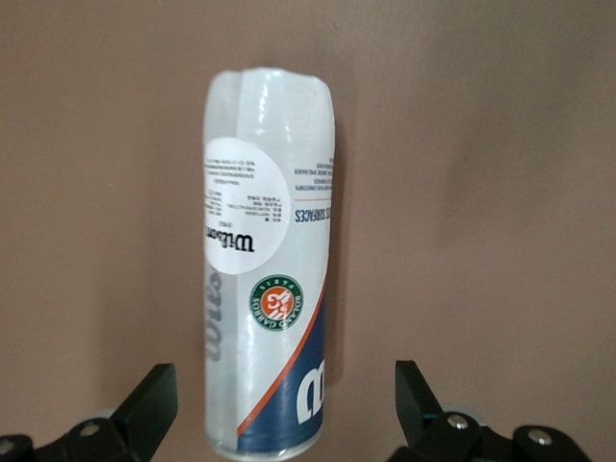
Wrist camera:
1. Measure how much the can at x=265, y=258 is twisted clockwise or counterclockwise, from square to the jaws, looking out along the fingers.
CW by 3°.
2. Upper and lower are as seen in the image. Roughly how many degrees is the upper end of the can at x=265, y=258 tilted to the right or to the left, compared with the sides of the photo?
Right by 2°.
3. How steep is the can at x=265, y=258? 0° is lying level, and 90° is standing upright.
2°.
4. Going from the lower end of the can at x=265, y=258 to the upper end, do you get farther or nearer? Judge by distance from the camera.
Nearer.
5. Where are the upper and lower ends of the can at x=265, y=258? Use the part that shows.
x=272, y=69 and x=258, y=461
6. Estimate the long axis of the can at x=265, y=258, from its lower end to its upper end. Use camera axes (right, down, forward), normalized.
x=0.05, y=-0.99, z=-0.09
